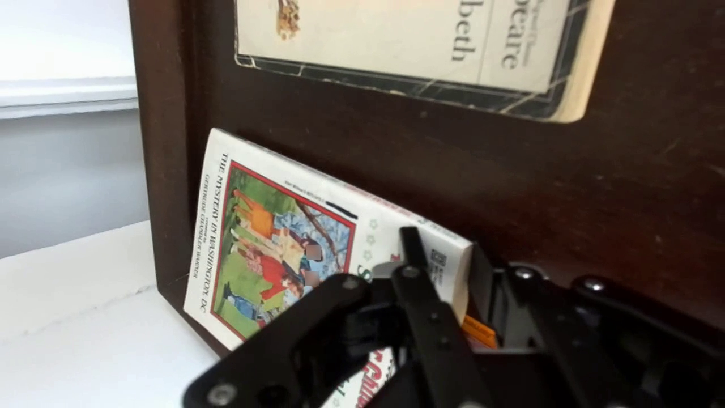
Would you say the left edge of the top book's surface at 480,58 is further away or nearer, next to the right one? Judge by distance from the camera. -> Further away.
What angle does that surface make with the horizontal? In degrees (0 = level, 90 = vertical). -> 4 degrees.
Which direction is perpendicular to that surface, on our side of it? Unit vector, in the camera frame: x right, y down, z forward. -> x=-0.71, y=0.21, z=-0.67
